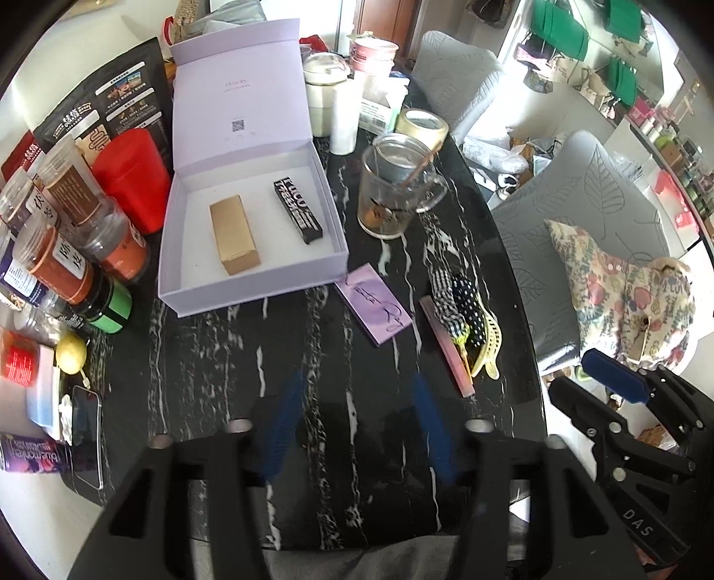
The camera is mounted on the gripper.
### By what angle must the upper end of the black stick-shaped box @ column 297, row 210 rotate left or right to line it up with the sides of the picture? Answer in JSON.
{"turn": "right", "degrees": 31}

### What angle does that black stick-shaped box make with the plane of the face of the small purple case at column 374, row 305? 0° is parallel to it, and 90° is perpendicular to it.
0 degrees

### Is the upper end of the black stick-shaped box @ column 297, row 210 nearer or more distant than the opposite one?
more distant

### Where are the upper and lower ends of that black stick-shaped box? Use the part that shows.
column 279, row 178 and column 316, row 241

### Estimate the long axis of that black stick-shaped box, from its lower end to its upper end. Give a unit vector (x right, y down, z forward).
x=-0.50, y=-0.81, z=0.31

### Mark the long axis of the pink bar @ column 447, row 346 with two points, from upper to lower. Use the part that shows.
column 422, row 297 and column 470, row 396

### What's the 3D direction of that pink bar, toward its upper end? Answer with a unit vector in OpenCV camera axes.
x=-0.39, y=-0.84, z=0.38

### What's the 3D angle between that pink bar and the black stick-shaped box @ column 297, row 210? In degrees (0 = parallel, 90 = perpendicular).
8 degrees

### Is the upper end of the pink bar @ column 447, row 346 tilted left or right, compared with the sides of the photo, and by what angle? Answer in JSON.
{"direction": "left", "degrees": 26}

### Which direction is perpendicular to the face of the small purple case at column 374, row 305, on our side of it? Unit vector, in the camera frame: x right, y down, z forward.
x=0.11, y=-0.42, z=-0.90

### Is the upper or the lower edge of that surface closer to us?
lower

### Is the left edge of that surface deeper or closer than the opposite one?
closer

